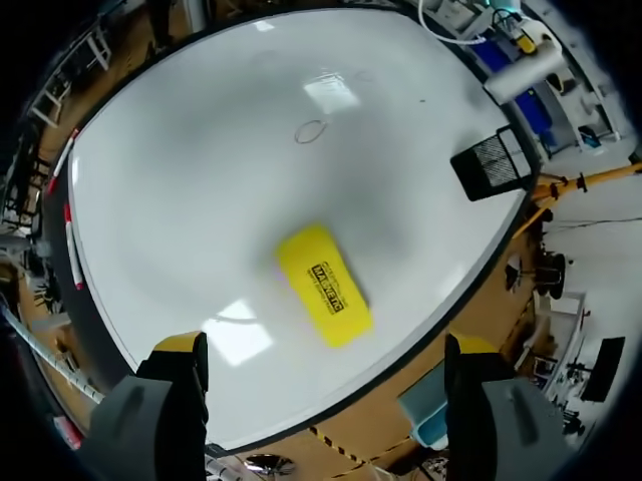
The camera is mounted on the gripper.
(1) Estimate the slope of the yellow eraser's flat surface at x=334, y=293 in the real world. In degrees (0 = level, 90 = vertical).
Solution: 1°
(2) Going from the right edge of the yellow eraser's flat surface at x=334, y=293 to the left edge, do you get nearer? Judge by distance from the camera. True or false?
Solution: true
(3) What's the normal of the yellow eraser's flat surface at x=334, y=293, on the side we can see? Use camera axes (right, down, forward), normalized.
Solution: (0.16, -0.09, -0.98)
